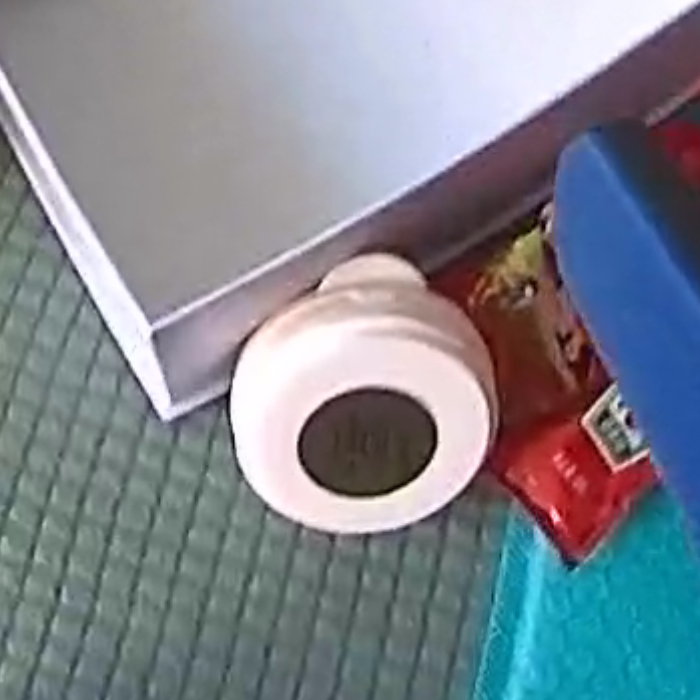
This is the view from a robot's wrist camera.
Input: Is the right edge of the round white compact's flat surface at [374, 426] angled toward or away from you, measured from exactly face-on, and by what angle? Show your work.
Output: Normal (right, down, forward): x=0.09, y=0.46, z=-0.89
Result: Away from me by 7 deg.
